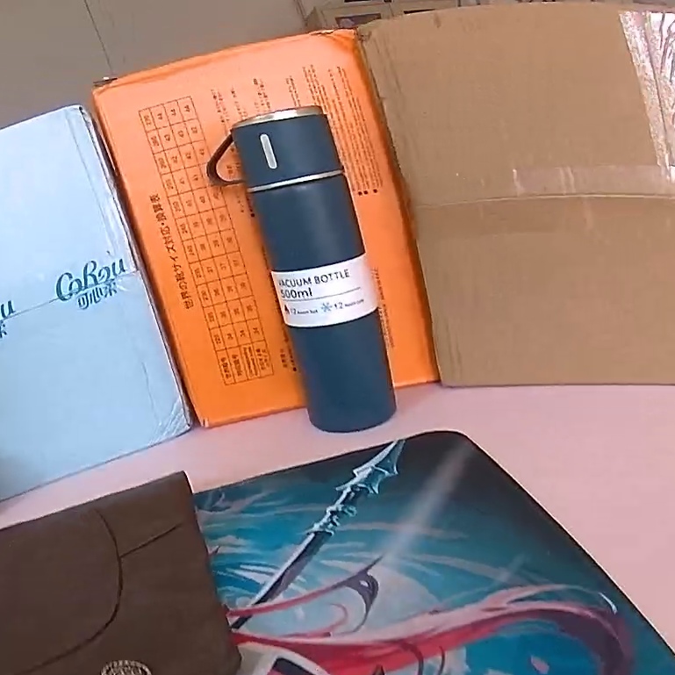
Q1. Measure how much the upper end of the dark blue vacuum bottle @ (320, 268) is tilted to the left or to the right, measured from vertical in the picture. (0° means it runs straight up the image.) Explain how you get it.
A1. Ends: upper (275, 111); lower (355, 430)
Result: left by 14 deg

